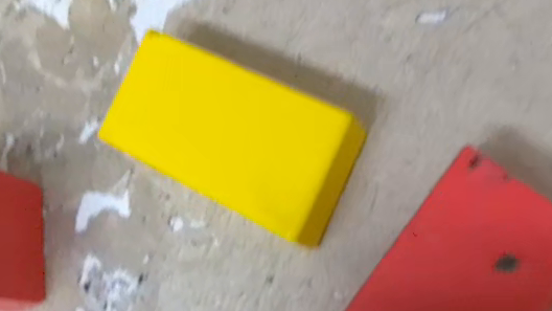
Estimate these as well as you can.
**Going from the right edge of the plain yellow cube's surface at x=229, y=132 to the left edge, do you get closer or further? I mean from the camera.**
further

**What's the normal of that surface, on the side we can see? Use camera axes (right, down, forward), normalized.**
x=-0.36, y=-0.22, z=-0.91

